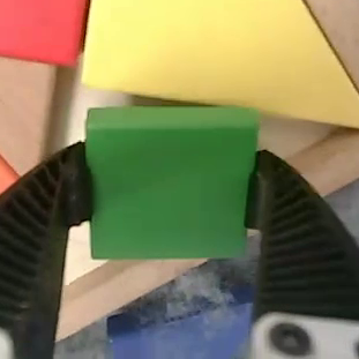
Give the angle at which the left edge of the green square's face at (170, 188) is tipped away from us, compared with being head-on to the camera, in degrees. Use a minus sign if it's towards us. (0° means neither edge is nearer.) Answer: -2
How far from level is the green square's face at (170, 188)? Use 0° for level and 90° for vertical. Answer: 1 deg.
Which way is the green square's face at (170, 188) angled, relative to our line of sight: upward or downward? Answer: Down.
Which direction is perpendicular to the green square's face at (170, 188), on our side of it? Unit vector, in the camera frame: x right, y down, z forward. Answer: (0.05, 0.52, -0.85)
